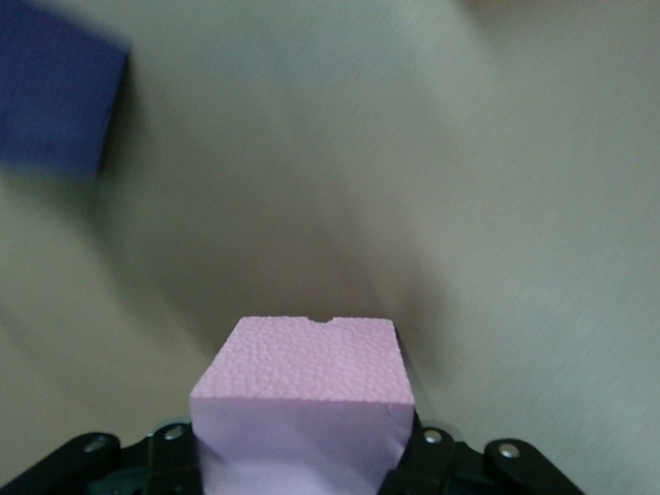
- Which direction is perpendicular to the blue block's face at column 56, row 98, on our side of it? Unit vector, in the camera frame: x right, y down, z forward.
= (0.91, 0.35, -0.20)
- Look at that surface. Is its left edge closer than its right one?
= yes
